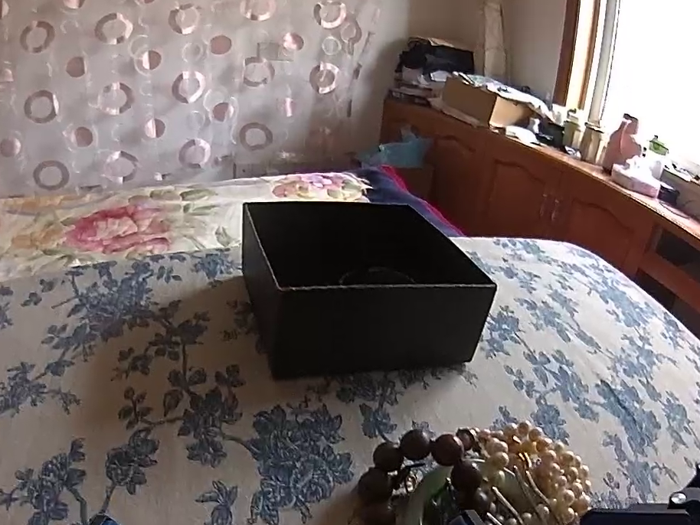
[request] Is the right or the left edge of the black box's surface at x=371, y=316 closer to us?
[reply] The left edge.
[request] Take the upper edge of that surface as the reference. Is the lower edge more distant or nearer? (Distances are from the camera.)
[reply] More distant.
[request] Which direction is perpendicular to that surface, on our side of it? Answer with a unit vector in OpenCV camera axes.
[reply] x=0.31, y=0.46, z=-0.83
